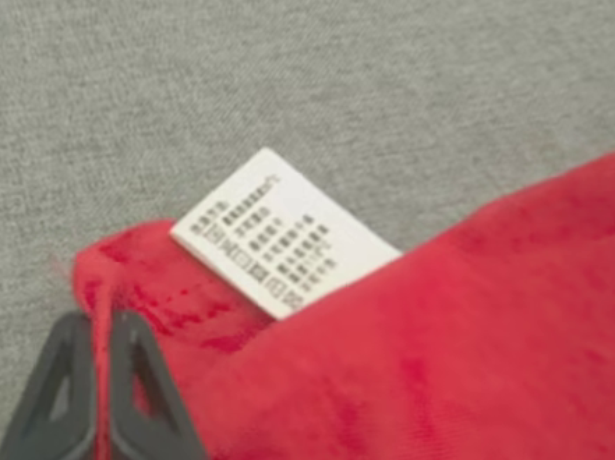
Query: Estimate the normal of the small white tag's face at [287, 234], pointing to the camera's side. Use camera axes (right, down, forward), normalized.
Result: (0.26, -0.55, -0.79)
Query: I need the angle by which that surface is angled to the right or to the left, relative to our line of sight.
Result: to the right by 16 deg
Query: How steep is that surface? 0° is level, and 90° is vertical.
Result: 4 deg
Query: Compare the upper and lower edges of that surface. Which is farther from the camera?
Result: the upper edge
